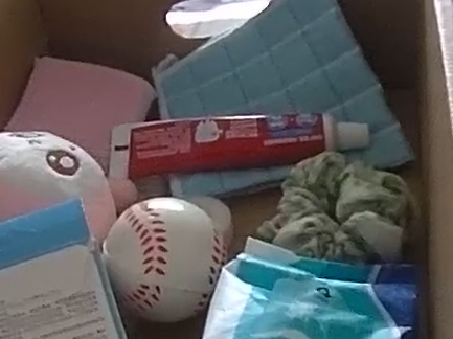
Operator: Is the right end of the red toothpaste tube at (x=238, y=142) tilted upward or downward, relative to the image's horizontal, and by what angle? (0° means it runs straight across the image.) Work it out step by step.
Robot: Ends: right (x=368, y=130); left (x=107, y=156)
Result: Upward by 6 deg
